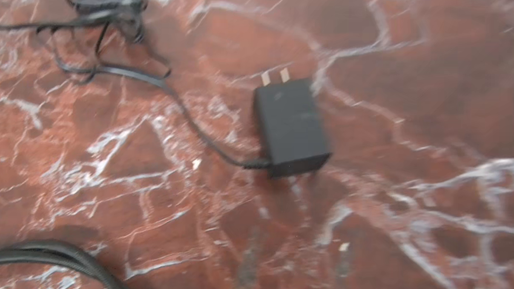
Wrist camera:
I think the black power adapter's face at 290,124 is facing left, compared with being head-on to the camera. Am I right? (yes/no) no
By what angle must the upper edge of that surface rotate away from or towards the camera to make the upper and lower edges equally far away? turn it towards the camera by 30°
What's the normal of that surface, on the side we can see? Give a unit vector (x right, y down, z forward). [0.09, -0.44, -0.90]
